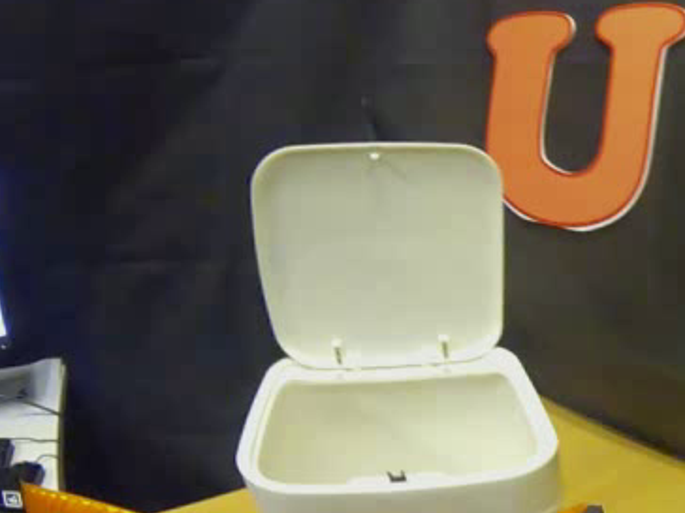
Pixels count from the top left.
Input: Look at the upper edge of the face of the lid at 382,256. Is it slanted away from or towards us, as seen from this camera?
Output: towards
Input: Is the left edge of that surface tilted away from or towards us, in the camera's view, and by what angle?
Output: 0°
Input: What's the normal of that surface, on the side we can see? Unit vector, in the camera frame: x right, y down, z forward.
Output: x=-0.07, y=0.31, z=-0.95
